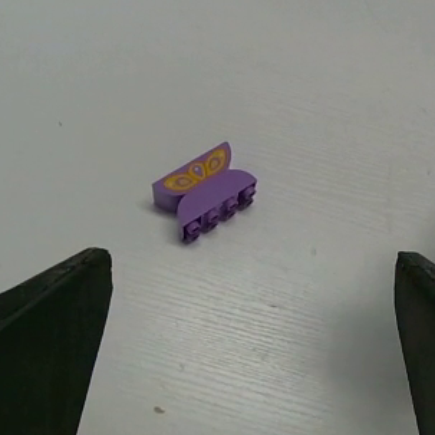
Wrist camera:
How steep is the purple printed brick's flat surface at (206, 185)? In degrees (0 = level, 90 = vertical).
1°
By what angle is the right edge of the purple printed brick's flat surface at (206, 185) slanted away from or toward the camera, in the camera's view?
2° away
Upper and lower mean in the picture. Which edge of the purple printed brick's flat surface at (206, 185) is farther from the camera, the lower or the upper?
upper
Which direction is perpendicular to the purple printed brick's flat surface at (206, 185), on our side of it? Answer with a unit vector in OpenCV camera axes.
x=0.05, y=-0.36, z=-0.93
